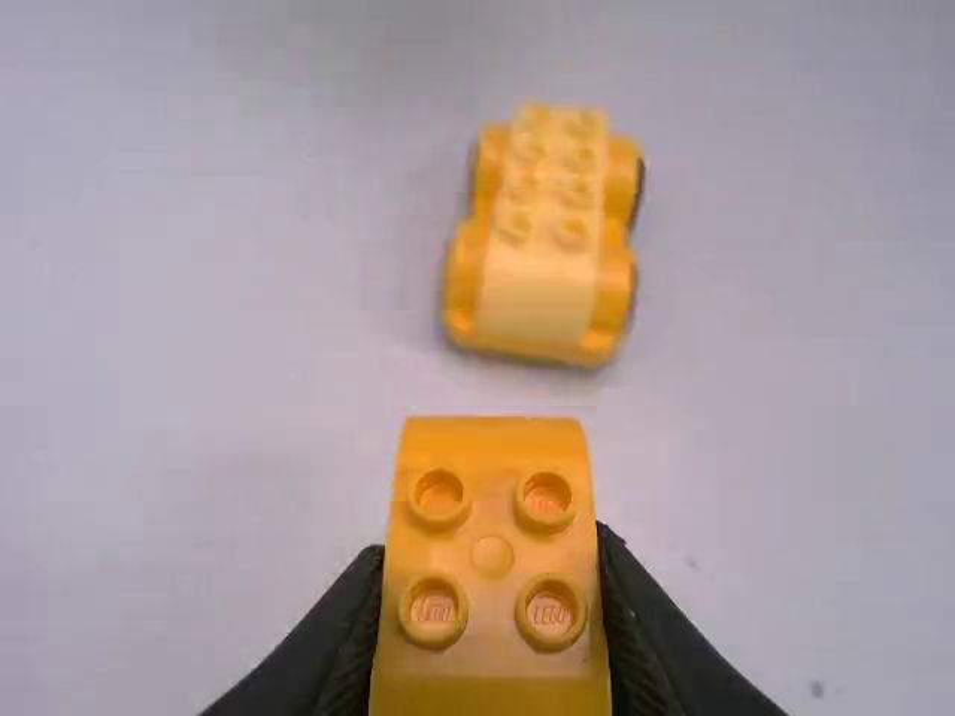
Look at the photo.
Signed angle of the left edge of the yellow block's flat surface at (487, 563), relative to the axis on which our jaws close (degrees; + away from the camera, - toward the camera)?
-1
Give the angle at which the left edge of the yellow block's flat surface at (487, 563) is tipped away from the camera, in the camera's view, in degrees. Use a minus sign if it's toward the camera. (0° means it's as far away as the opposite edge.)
-1
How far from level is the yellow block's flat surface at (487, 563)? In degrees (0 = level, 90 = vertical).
4°
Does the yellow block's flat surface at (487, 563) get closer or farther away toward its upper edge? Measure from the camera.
farther away
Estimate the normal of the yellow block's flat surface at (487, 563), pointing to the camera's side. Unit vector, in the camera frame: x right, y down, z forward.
[0.00, -0.57, -0.82]
